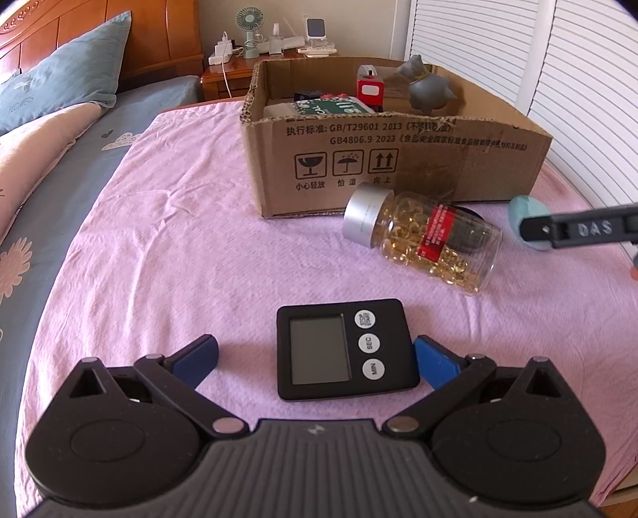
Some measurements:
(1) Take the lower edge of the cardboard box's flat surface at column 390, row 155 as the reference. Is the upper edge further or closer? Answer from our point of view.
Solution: Closer.
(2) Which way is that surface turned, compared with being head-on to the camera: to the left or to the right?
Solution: Right.
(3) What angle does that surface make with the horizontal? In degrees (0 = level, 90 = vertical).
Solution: 88 degrees.
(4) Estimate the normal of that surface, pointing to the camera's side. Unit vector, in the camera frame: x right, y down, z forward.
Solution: [0.16, 0.74, -0.65]
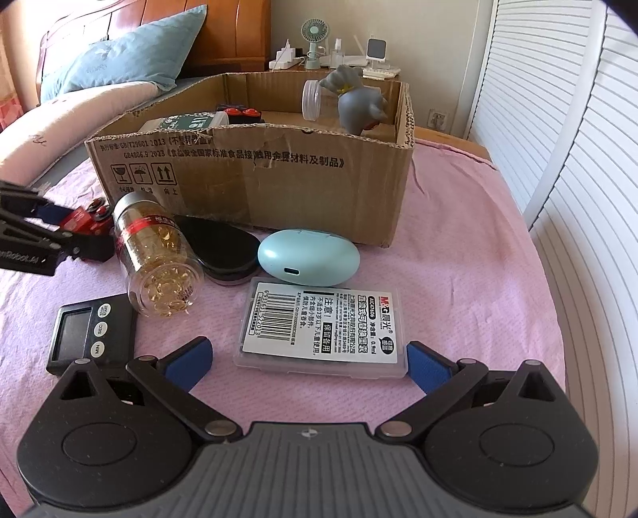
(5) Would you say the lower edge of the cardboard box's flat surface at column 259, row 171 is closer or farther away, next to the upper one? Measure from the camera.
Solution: Farther away.
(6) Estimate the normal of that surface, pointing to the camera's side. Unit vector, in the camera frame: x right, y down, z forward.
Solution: [-0.22, 0.68, -0.70]
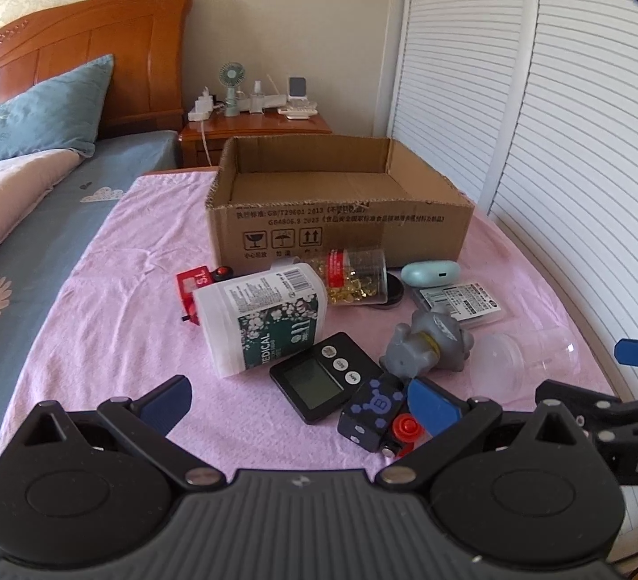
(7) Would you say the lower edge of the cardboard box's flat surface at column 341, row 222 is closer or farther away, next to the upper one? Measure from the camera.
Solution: Farther away.
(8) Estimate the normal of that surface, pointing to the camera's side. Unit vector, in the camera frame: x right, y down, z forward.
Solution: [0.17, 0.65, -0.74]
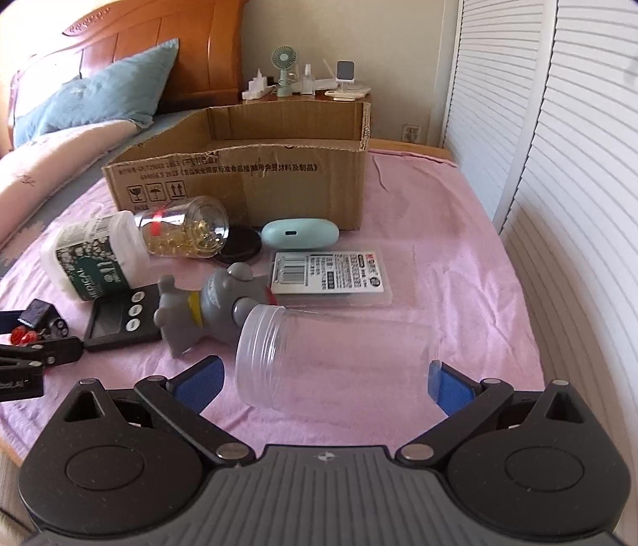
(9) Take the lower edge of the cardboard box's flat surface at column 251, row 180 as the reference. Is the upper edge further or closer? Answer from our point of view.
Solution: Closer.
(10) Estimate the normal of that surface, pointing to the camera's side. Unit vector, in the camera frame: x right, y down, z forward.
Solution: [-0.12, 0.65, -0.75]
